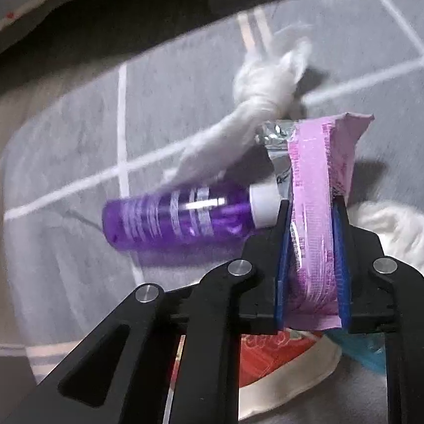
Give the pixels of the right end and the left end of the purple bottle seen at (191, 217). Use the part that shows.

(281, 203) and (102, 226)

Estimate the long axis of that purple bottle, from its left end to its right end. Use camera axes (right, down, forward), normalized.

[0.97, -0.15, -0.20]

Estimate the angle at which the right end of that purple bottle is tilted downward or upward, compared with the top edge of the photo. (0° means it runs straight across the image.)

upward by 7°

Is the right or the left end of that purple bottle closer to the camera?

the right end

